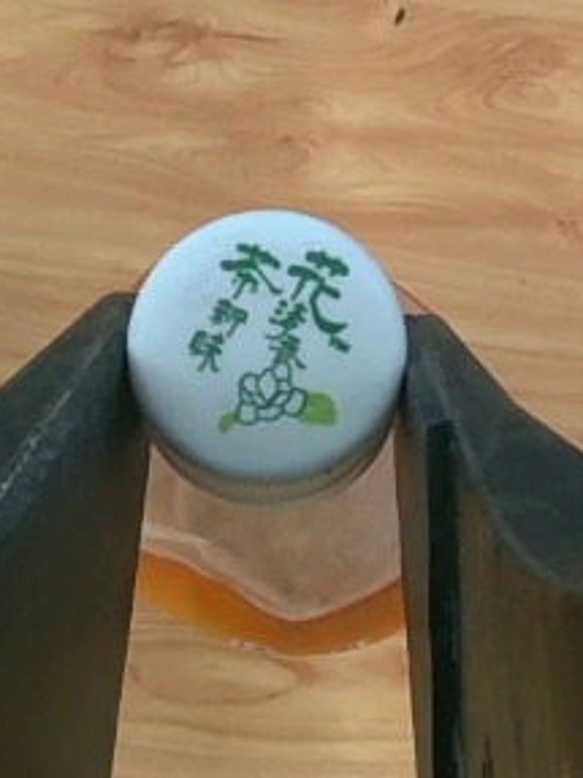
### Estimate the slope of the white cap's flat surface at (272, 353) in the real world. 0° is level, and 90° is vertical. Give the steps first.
Normal (right, down, forward): (-0.02, -0.21, -0.98)
Up: (0.02, -0.24, -0.97)
Result: 3°.

